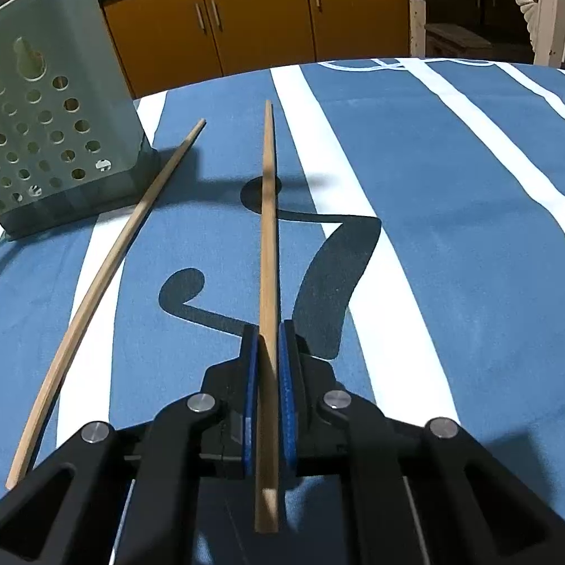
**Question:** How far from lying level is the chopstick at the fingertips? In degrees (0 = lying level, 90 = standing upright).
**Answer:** 1°

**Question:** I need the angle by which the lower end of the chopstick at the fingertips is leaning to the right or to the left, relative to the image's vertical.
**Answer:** 0°

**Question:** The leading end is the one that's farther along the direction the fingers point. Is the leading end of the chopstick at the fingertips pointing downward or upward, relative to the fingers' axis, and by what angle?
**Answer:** 35° up

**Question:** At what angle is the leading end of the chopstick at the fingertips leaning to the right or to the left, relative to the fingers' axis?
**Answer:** 0°

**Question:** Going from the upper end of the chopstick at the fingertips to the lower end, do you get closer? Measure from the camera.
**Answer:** yes

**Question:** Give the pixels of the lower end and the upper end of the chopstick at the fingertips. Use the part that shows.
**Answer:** (267,533) and (269,100)

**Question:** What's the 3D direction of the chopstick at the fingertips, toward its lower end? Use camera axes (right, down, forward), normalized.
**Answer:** [0.02, 0.82, -0.57]

